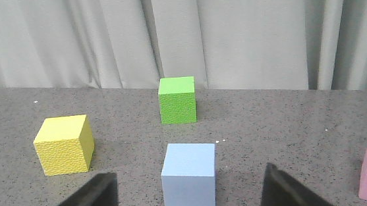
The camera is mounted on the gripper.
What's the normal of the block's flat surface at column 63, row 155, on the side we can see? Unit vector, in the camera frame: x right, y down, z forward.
[0.11, 0.48, -0.87]
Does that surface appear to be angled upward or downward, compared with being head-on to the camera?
Downward.
